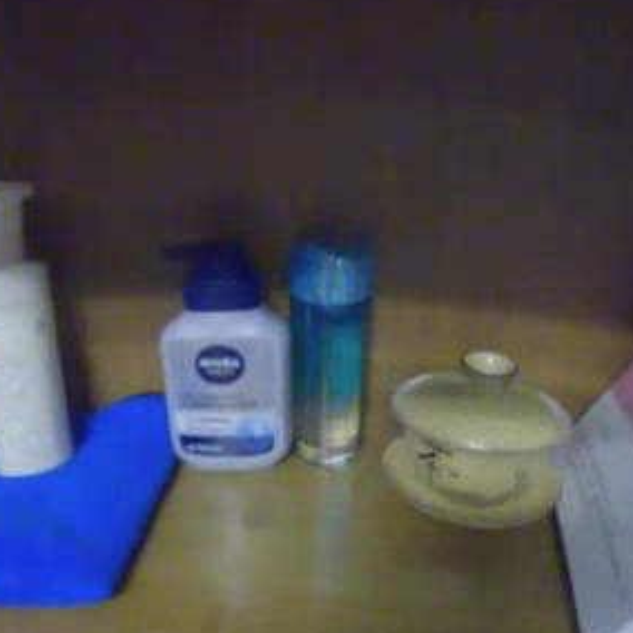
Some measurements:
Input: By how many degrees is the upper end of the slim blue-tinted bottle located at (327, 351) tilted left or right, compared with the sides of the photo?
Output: Right by 1 deg
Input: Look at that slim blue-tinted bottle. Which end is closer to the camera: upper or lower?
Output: Upper
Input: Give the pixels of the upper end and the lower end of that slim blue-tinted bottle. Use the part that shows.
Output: (329, 239) and (324, 464)
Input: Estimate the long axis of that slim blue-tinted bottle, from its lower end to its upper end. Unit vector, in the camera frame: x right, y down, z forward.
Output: (0.01, -0.92, -0.39)
